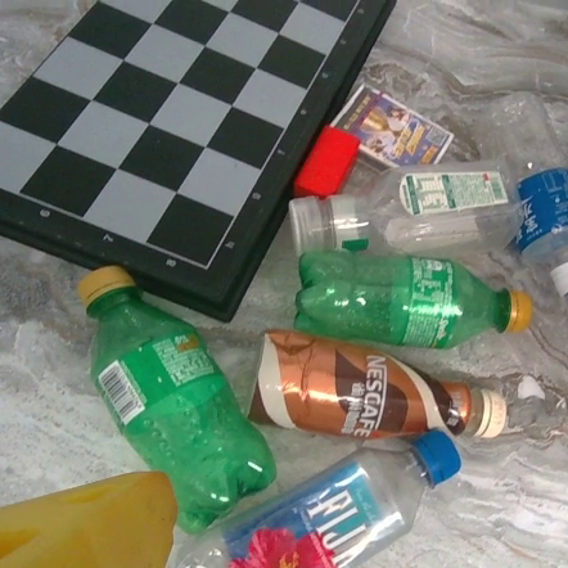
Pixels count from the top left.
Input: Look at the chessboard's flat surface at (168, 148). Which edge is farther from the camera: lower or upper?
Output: Upper.
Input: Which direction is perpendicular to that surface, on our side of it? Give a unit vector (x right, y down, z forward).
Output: [-0.01, -0.38, -0.92]
